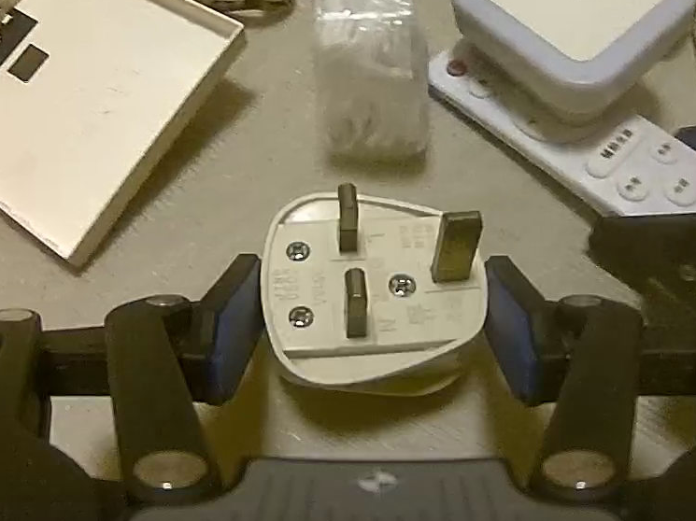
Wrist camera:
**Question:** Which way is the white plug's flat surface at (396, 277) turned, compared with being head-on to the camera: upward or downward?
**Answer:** Up

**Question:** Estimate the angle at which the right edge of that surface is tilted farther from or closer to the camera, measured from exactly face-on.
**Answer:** 0°

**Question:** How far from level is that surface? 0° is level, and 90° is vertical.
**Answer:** 10°

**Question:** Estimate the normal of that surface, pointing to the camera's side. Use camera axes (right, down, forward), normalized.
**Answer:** (-0.07, -0.39, -0.92)

